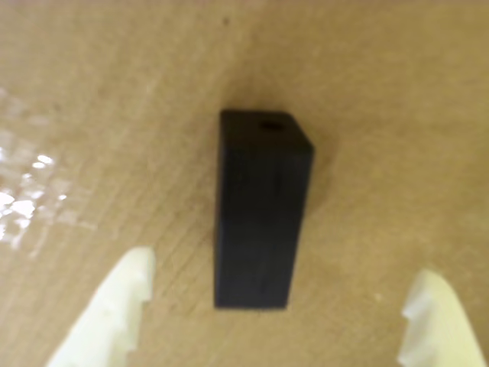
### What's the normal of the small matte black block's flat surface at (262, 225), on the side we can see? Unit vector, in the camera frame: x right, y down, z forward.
(0.11, 0.53, -0.84)

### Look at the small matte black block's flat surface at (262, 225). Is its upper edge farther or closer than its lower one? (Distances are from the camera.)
Closer

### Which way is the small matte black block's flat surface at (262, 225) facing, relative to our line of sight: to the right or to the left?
Right

